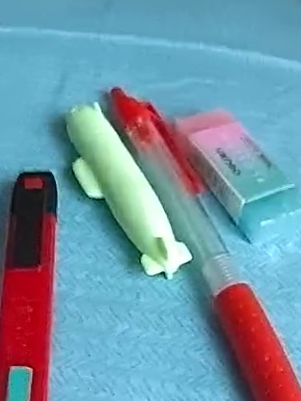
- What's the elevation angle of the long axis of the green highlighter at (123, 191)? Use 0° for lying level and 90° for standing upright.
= 2 degrees
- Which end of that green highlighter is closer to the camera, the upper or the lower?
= Lower
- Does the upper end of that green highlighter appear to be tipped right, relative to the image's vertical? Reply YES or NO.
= NO
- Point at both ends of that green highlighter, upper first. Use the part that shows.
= (70, 110) and (174, 274)
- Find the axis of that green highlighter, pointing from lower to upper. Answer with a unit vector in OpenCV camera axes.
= x=-0.45, y=-0.69, z=0.56
